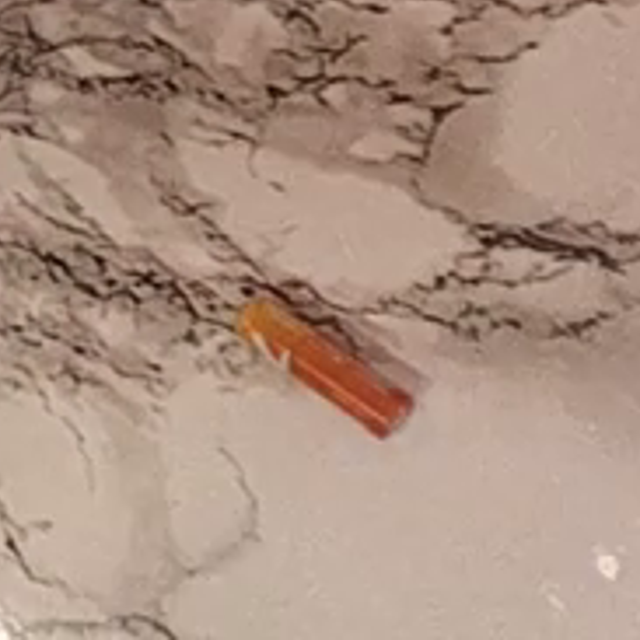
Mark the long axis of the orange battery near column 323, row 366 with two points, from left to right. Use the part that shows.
column 244, row 311 and column 403, row 421
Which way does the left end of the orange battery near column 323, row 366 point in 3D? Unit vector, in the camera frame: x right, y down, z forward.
x=-0.79, y=-0.53, z=0.30
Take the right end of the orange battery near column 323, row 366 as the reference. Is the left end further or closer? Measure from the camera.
further
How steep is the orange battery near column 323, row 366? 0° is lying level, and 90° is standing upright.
4 degrees
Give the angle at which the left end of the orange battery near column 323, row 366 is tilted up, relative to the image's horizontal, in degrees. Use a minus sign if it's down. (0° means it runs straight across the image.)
35
